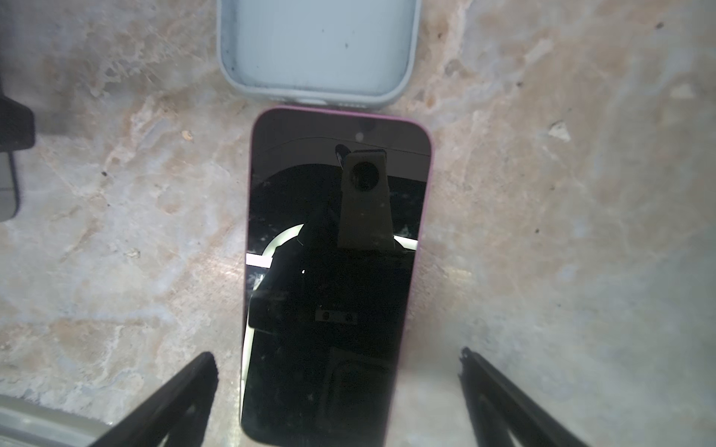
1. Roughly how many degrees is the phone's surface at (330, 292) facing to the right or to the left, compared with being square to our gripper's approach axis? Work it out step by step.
Normal (right, down, forward): [-0.01, 0.15, -0.99]
Fingers: [-0.08, -0.45, 0.89]
Result: 6 degrees left
